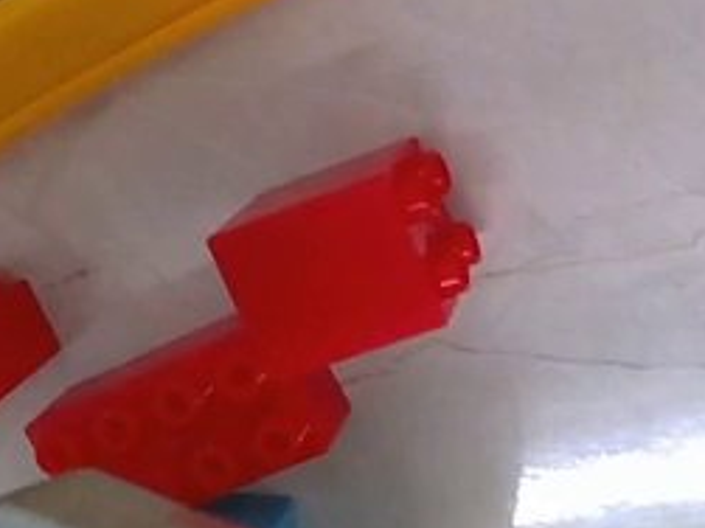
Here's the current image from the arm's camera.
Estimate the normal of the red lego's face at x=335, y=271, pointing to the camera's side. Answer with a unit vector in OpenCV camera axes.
[-0.23, 0.31, -0.92]

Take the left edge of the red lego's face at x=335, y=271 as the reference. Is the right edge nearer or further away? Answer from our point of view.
nearer

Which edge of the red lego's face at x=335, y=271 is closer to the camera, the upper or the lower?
the upper edge

